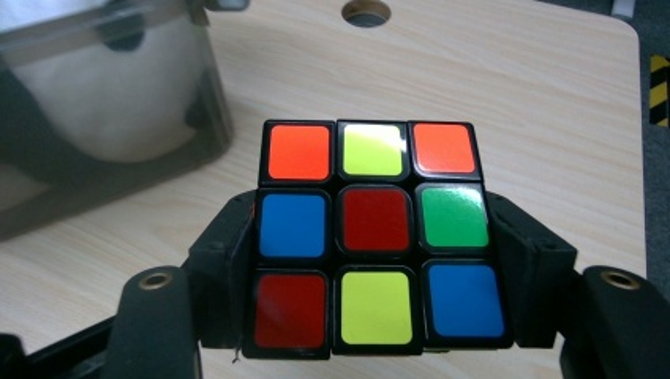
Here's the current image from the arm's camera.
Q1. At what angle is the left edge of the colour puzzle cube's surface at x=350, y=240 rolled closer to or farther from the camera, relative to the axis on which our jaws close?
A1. 0 degrees

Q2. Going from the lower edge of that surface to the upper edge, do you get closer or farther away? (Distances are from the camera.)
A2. farther away

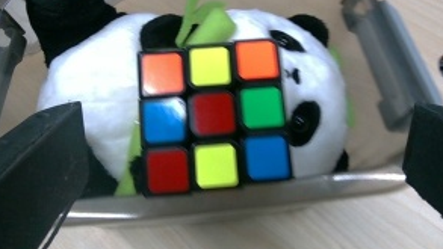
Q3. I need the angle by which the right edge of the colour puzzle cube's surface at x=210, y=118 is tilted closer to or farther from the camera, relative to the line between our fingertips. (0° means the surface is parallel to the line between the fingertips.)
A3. 0 degrees

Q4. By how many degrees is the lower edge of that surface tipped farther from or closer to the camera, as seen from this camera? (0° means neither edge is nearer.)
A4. 4 degrees closer to the camera

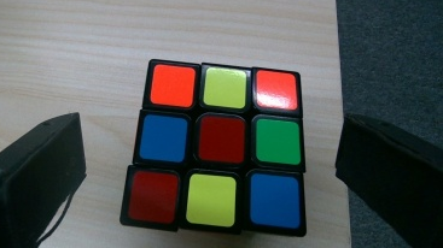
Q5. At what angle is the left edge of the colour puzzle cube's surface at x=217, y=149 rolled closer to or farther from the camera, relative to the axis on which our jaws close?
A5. 3 degrees closer to the camera

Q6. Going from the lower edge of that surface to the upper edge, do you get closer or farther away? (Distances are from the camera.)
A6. farther away

